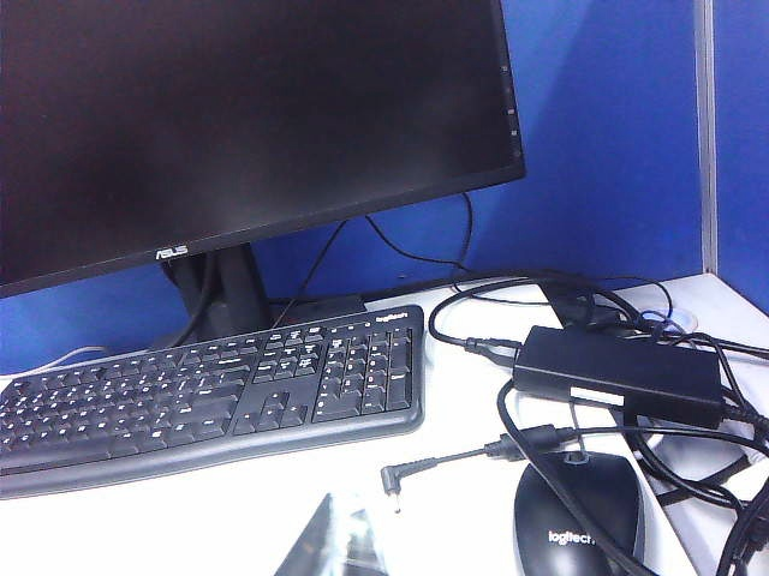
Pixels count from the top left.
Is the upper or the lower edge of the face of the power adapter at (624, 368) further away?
the upper edge
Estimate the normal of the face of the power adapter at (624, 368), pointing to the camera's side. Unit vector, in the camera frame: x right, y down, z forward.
[-0.12, -0.89, -0.45]
